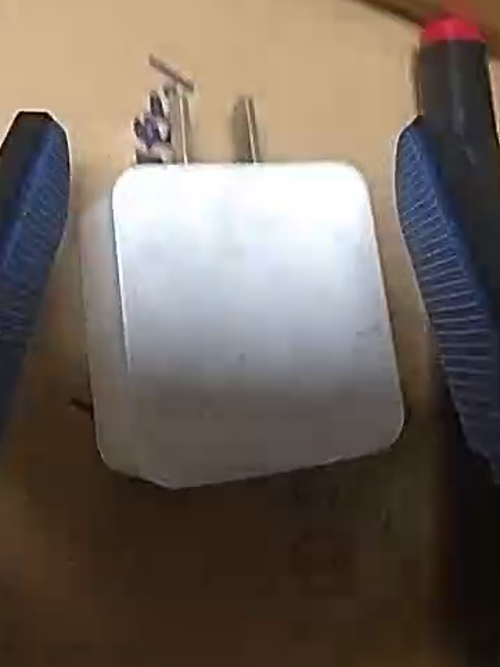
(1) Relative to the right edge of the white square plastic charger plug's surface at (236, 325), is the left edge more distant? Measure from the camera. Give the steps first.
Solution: Normal (right, down, forward): (0.31, 0.02, -0.95)
Result: No.
